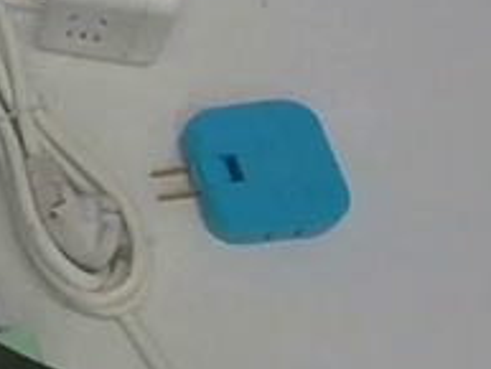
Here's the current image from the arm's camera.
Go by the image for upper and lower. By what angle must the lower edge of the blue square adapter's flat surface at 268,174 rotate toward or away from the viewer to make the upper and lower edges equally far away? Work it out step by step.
Normal (right, down, forward): (0.22, -0.40, -0.89)
Result: turn it 24° away from the viewer
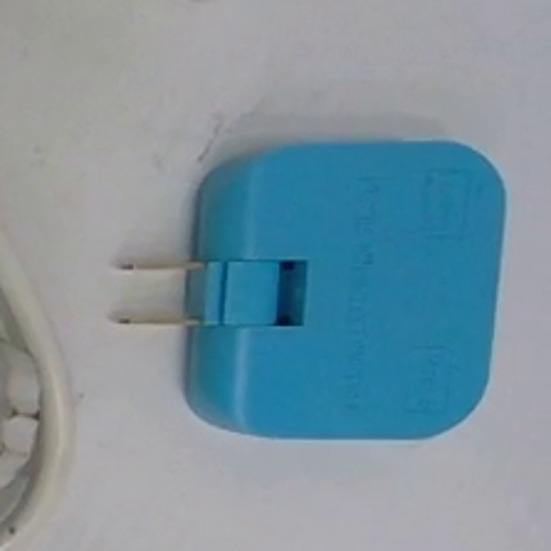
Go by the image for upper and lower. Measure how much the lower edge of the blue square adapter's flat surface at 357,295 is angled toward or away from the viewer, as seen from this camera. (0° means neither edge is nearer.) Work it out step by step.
Normal (right, down, forward): (0.46, -0.01, -0.89)
Result: 1° away
